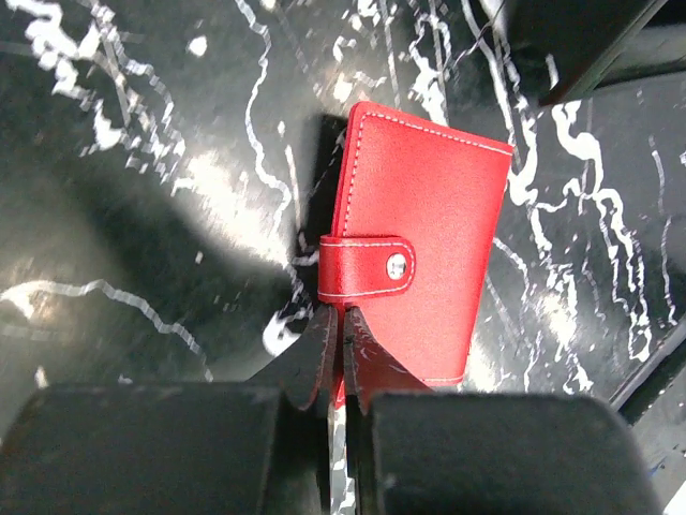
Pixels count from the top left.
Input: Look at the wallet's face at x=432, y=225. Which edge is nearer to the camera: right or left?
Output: Left.
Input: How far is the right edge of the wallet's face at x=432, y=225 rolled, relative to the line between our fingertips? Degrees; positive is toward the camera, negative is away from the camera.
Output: -27
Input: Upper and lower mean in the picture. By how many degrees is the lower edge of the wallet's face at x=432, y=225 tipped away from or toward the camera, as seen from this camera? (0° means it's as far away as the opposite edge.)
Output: Away by 12°.
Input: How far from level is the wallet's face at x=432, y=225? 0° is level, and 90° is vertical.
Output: 2°.
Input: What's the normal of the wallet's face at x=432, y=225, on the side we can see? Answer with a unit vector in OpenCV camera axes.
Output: (0.45, 0.23, -0.87)
